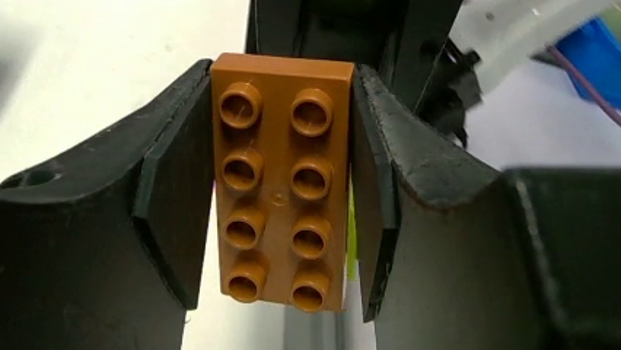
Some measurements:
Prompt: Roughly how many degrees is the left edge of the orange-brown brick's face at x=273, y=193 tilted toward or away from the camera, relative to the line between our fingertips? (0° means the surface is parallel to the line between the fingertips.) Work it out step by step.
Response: Normal (right, down, forward): (-0.13, 0.53, -0.84)
Line between the fingertips: (1.00, 0.00, 0.00)
Result: 7 degrees away

